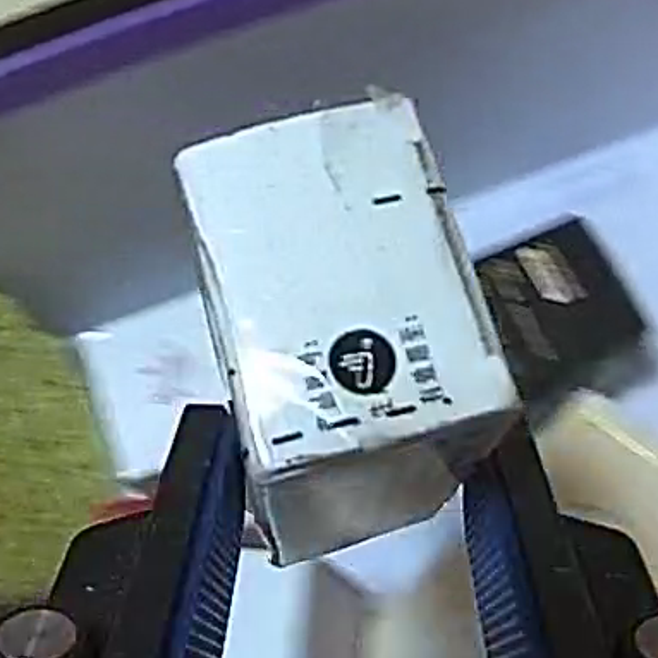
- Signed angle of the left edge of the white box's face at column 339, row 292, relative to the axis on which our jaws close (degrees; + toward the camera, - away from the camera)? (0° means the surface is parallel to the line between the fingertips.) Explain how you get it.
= Normal (right, down, forward): [0.04, -0.41, -0.91]
Line between the fingertips: [1.00, 0.00, -0.01]
Result: 3
